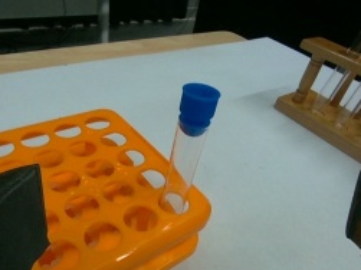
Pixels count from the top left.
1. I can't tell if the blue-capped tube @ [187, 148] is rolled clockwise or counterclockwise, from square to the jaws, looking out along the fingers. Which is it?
clockwise
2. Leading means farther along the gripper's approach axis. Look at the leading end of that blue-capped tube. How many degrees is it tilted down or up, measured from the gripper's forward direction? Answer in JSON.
{"direction": "down", "degrees": 64}
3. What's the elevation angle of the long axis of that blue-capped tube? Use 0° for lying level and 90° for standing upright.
88°
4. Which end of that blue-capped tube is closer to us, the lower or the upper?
the upper end
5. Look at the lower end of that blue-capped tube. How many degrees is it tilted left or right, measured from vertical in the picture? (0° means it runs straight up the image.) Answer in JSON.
{"direction": "left", "degrees": 15}
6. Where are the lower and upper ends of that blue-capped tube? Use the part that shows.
[170, 211] and [203, 83]
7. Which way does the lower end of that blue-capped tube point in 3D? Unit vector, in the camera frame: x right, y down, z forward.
x=-0.18, y=0.78, z=0.59
